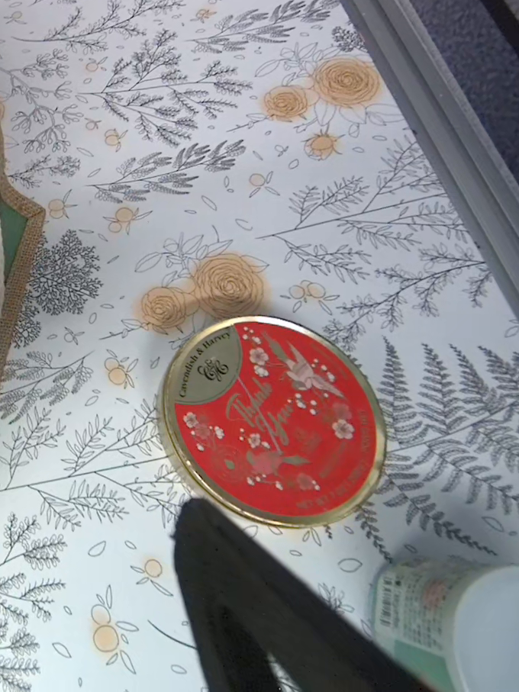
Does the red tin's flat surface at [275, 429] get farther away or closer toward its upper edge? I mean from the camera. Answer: farther away
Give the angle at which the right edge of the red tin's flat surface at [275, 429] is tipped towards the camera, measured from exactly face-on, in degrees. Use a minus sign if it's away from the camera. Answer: -20
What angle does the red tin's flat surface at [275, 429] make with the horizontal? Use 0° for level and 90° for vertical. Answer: 1°
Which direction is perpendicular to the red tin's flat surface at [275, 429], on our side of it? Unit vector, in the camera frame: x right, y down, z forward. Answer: (0.32, -0.25, -0.91)
